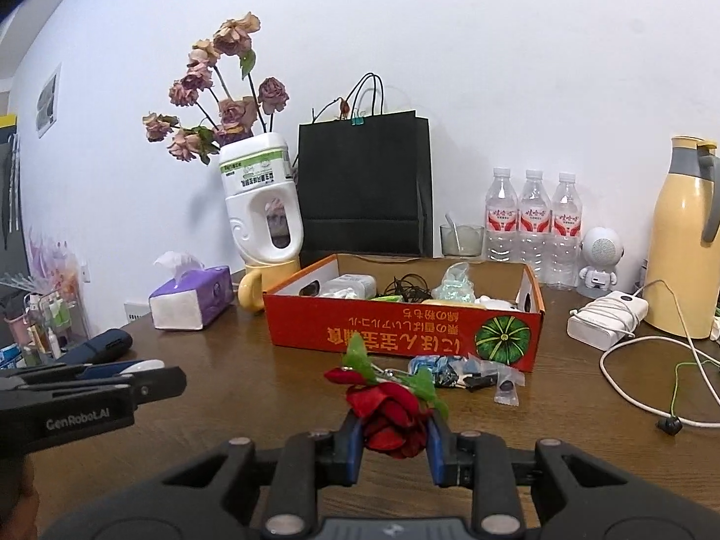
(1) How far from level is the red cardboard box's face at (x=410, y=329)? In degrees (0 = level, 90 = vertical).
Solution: 88°
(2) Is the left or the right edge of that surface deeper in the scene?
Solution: the left edge
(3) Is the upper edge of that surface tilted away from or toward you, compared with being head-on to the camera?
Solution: toward me
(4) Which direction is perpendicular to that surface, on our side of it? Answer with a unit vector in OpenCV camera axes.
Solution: [-0.35, 0.29, -0.89]
